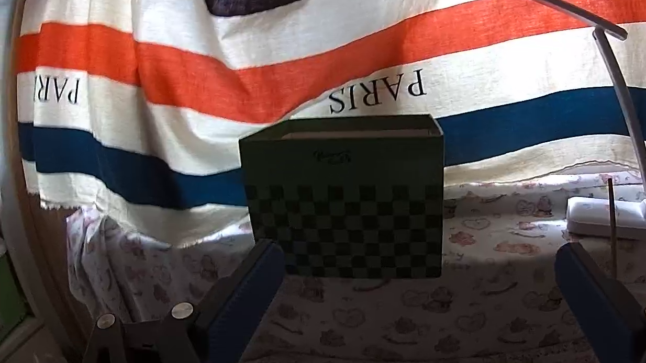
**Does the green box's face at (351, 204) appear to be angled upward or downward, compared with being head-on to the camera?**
Downward.

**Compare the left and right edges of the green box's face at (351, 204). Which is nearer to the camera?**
The right edge.

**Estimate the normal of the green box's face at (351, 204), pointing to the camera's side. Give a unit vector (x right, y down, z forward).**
x=-0.24, y=0.33, z=-0.91

